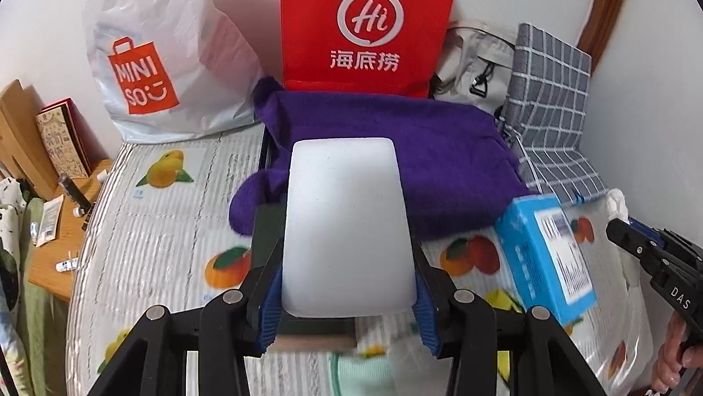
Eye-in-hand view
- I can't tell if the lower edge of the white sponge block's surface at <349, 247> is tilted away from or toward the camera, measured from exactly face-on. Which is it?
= toward
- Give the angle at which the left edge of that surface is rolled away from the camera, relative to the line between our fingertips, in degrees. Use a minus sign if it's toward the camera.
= -4
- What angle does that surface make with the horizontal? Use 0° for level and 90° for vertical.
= 8 degrees
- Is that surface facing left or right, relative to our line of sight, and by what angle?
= 5 degrees right
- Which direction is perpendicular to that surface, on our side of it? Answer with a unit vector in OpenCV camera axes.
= x=0.09, y=-0.44, z=-0.90
